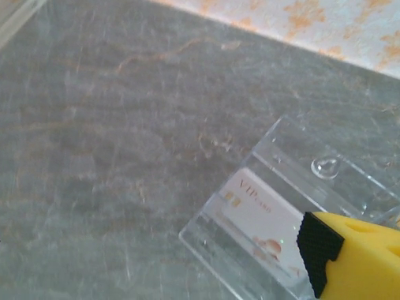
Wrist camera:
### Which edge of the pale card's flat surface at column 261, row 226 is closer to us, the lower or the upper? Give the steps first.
Normal (right, down, forward): [-0.41, 0.31, -0.86]
Result: the upper edge

